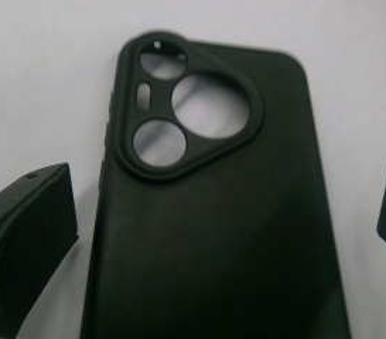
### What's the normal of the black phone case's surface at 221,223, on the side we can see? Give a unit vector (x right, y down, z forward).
[0.14, -0.38, -0.91]

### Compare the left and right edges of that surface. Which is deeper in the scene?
The right edge.

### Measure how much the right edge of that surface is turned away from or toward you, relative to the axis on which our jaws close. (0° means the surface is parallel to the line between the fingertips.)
Away from me by 8°.

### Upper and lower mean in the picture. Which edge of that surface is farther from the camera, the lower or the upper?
The upper edge.

